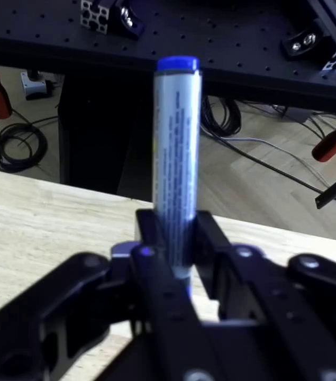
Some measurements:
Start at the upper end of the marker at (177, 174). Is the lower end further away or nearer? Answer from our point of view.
further away
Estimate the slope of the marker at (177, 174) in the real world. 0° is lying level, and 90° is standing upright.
41 degrees
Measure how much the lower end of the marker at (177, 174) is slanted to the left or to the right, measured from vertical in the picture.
0 degrees
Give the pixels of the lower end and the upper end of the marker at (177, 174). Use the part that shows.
(177, 288) and (177, 56)
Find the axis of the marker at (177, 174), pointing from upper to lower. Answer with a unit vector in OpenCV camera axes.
[0.00, 0.97, 0.23]
